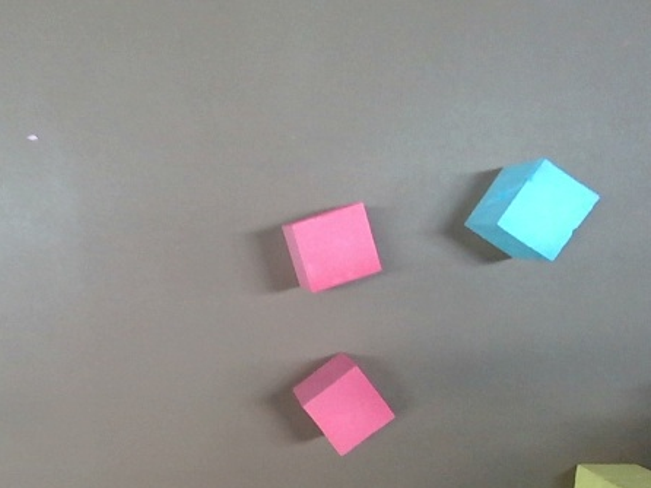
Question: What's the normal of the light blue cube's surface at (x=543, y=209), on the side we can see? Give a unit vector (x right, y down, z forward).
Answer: x=0.23, y=0.03, z=-0.97

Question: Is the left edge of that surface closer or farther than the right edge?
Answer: Closer

